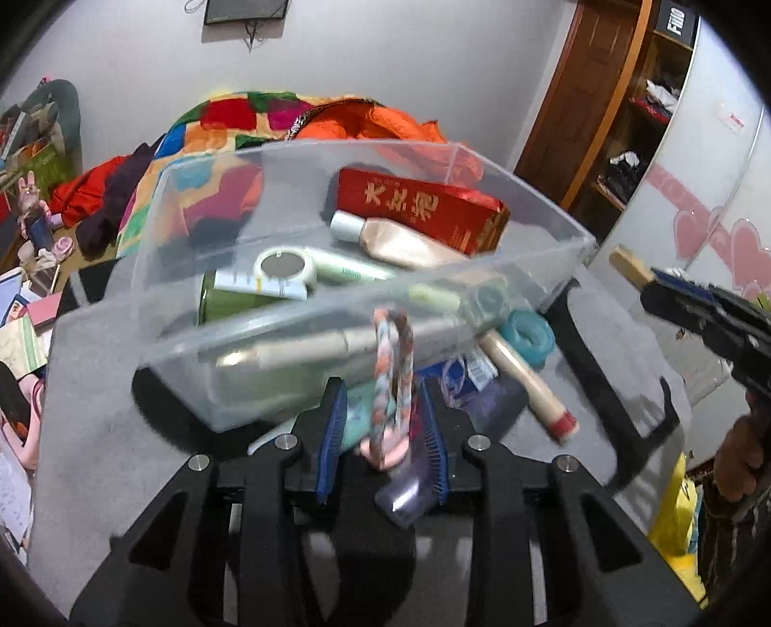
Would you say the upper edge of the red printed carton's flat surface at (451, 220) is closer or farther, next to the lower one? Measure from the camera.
closer
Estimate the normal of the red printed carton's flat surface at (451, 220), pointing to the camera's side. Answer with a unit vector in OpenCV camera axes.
[-0.29, 0.58, -0.76]
